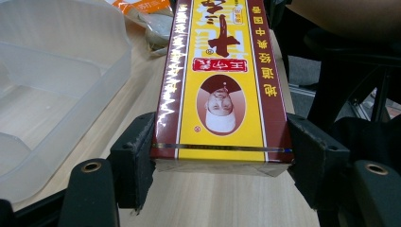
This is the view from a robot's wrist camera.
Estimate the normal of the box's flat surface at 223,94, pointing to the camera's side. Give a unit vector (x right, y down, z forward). x=0.01, y=-0.49, z=-0.87
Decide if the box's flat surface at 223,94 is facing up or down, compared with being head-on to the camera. up
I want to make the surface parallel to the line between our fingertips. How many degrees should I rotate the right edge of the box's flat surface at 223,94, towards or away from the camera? turn it 1° towards the camera
